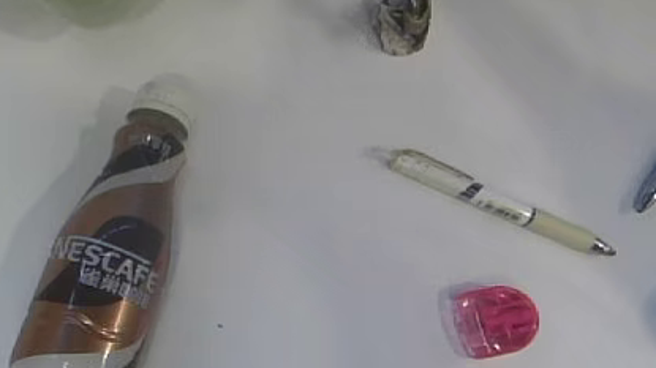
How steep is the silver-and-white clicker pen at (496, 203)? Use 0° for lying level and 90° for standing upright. 0 degrees.
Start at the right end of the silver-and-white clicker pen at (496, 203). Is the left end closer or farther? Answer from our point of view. Closer.
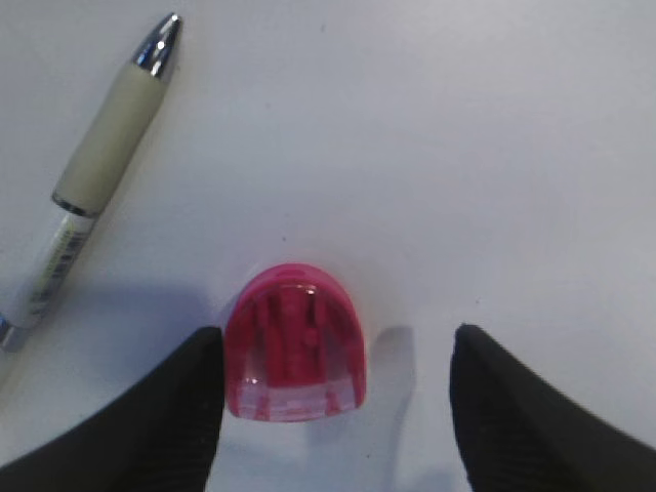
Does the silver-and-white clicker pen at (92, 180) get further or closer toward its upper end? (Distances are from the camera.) Closer.
